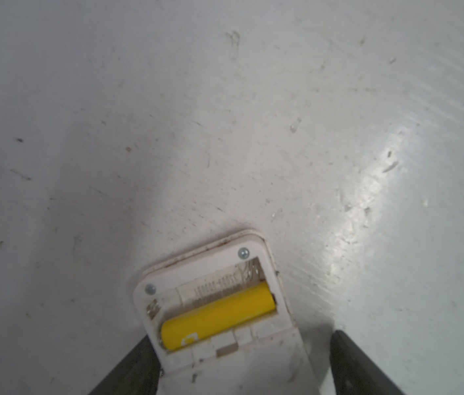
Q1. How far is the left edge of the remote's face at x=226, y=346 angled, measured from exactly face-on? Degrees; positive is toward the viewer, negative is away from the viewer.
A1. -6

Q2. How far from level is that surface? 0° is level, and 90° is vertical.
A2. 10 deg.

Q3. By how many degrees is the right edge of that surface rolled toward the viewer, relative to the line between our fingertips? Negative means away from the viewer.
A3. 3

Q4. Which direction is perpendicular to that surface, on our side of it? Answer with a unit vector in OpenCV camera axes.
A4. (-0.07, -0.12, -0.99)

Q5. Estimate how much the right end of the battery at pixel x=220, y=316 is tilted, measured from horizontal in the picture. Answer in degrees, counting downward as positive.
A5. -23

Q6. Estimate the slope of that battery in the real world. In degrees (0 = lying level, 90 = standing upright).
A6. 4 deg.

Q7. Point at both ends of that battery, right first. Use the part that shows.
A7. x=272, y=294 and x=161, y=342

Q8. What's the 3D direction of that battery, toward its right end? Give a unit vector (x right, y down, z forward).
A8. (0.93, -0.38, -0.01)

